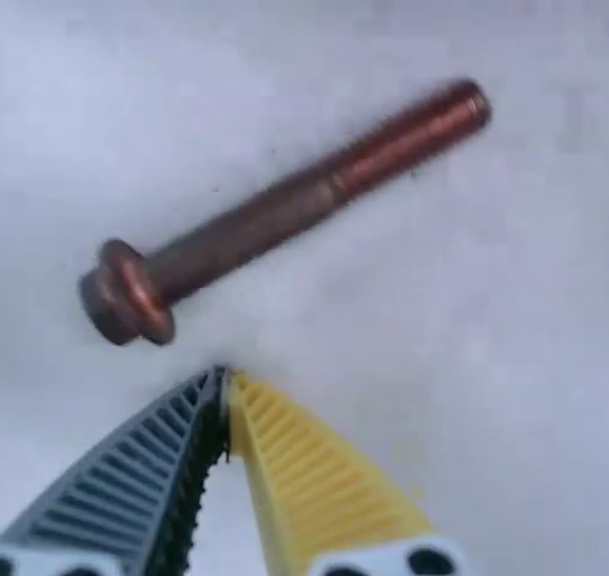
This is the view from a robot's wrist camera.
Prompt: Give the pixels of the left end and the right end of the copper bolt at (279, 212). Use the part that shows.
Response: (90, 319) and (485, 94)

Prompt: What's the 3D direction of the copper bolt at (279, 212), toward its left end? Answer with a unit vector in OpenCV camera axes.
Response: (-0.88, 0.47, 0.11)

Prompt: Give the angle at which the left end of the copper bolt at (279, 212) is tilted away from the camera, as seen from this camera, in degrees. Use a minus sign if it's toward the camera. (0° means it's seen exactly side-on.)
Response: 5

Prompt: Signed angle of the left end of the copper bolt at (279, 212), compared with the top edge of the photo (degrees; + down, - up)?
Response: 30

